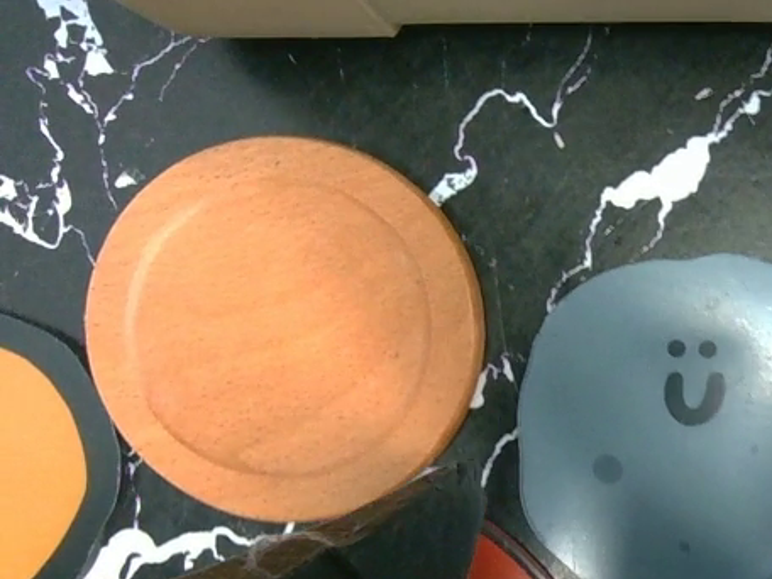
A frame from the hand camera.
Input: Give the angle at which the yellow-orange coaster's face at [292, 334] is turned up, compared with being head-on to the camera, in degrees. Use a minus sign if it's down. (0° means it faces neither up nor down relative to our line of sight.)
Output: 3
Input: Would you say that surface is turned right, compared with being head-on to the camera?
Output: No.
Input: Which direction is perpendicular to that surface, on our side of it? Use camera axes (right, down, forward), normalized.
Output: (-0.38, -0.10, -0.92)
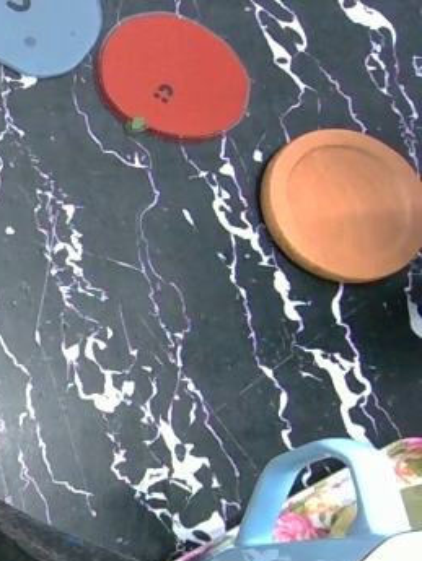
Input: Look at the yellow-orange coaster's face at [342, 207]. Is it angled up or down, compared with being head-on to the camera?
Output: Up.
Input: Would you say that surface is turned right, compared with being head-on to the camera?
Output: Yes.
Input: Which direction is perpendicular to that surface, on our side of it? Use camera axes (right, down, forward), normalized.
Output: (0.59, -0.33, -0.74)
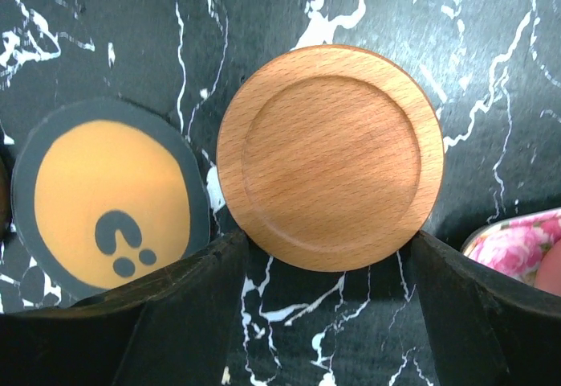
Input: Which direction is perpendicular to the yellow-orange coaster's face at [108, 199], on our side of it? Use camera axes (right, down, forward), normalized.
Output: (-0.13, 0.25, -0.96)
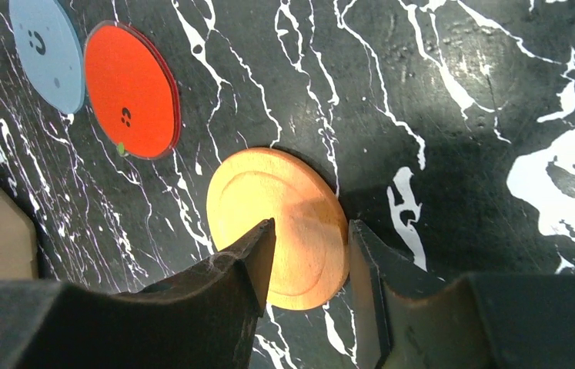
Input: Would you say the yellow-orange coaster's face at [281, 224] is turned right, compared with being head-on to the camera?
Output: No.
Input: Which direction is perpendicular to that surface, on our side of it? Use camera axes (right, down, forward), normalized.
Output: (-0.57, 0.26, -0.78)
